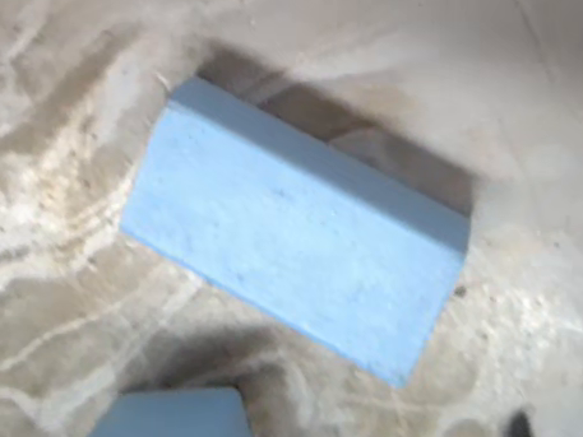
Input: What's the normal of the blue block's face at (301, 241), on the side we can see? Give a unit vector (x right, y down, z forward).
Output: [-0.25, 0.37, -0.89]
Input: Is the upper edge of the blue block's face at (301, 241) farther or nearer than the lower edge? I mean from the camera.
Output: Nearer.
